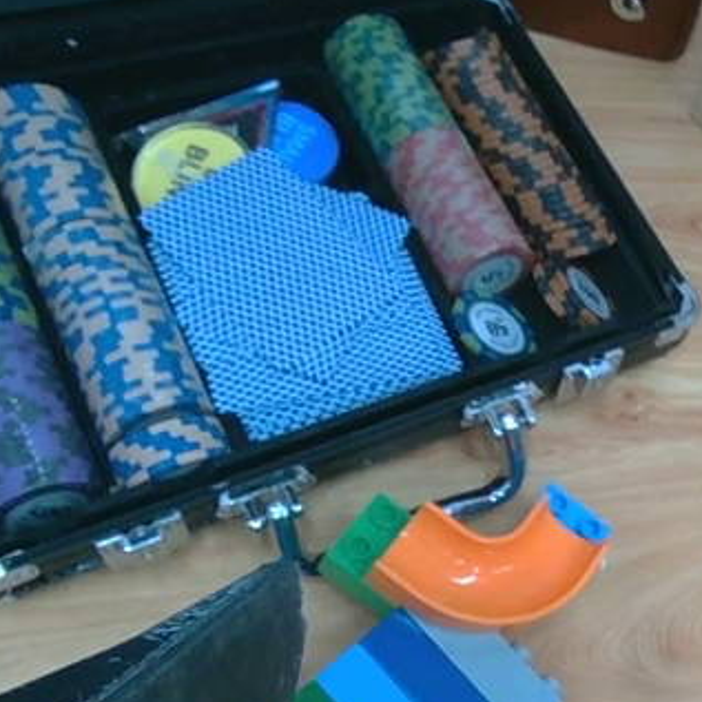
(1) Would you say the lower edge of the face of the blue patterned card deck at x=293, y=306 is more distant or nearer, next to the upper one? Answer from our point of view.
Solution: Nearer.
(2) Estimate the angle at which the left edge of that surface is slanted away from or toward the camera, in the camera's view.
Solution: Toward by 1 degree.
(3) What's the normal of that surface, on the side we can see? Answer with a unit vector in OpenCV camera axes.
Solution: (0.05, -0.47, -0.88)
